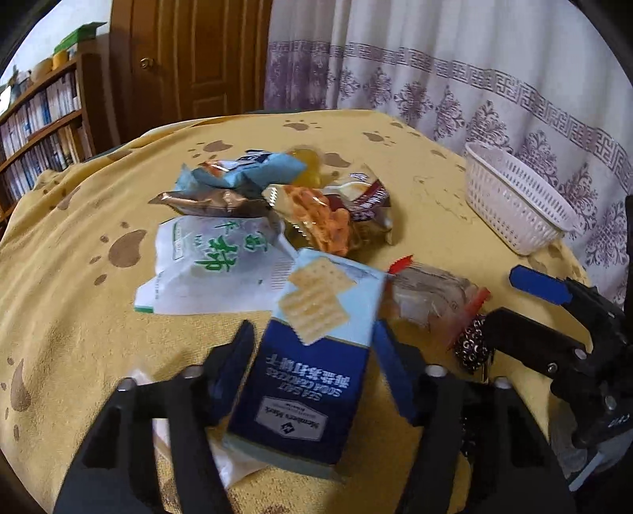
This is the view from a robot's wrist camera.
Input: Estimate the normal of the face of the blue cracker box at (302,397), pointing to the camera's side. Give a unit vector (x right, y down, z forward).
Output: [0.08, -0.59, -0.80]
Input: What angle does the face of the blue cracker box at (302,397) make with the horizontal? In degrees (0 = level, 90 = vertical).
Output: 6°
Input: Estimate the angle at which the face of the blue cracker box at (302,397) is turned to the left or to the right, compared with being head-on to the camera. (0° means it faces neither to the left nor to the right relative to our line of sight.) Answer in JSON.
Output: {"direction": "right", "degrees": 1}
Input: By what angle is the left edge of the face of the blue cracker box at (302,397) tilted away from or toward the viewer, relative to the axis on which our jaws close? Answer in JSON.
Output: {"direction": "toward", "degrees": 3}
